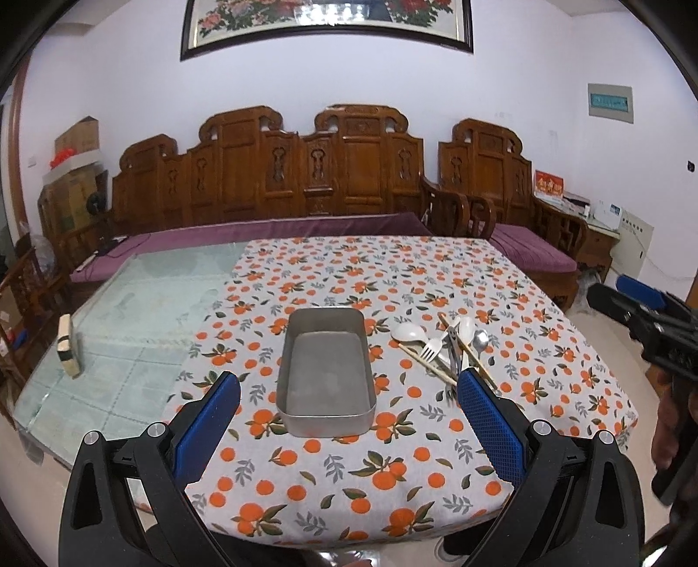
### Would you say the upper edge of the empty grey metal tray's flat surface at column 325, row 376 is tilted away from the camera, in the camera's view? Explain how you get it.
Normal (right, down, forward): (0.01, -0.85, -0.53)
Result: Yes.

